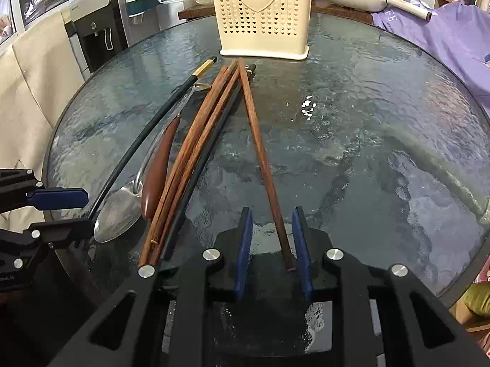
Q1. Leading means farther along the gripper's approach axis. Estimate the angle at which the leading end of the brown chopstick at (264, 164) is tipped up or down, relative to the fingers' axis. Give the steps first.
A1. Ends: upper (238, 58); lower (291, 270)
Axis, lower to upper (right, down, forward): x=-0.15, y=-0.86, z=0.49
Fingers: x=0.11, y=-0.37, z=0.92
Result: 39° up

